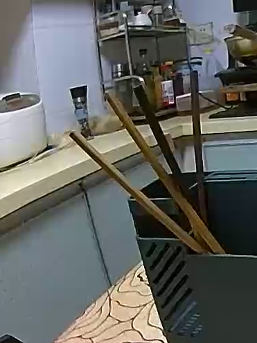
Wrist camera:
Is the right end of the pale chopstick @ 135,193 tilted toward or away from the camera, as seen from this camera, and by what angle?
5 degrees away from the camera
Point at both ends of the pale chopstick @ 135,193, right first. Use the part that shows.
203,254 and 70,131
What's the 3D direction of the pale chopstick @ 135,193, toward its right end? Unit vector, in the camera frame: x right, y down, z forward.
[0.74, 0.67, 0.04]
